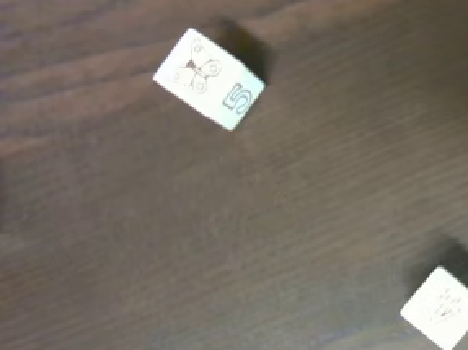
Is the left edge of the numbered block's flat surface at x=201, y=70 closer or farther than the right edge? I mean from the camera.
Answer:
farther
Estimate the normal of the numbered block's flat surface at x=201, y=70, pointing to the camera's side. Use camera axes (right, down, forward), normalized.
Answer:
x=-0.40, y=-0.19, z=-0.90
